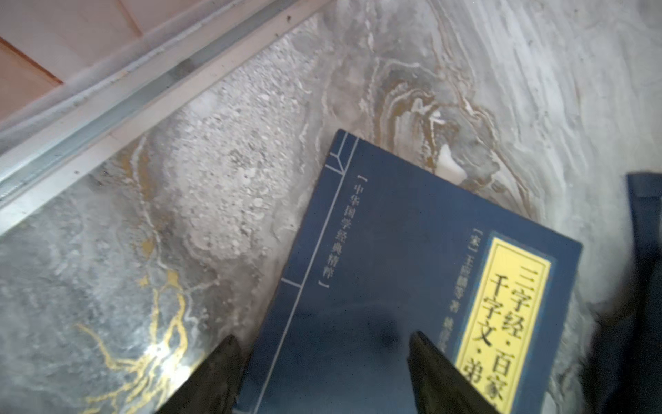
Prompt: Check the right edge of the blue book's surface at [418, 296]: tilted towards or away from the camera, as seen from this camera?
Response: away from the camera

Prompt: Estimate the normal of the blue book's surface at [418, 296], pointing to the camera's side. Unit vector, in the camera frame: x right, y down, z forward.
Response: [0.13, -0.13, -0.98]

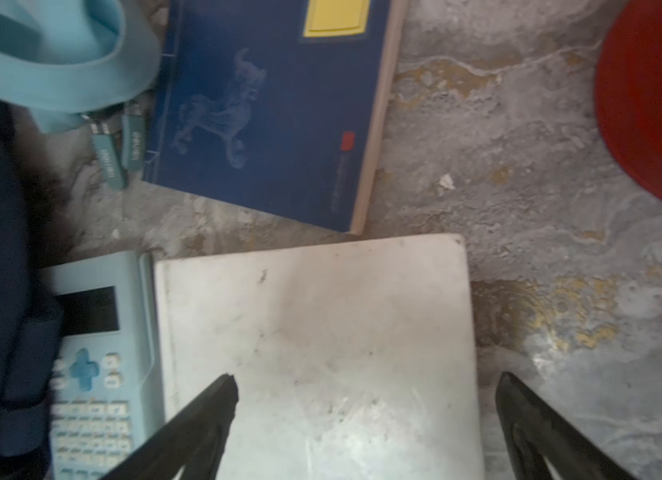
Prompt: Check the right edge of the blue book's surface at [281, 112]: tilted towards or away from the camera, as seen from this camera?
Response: towards the camera

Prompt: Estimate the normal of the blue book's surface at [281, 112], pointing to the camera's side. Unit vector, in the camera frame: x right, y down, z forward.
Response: [-0.46, 0.01, -0.89]

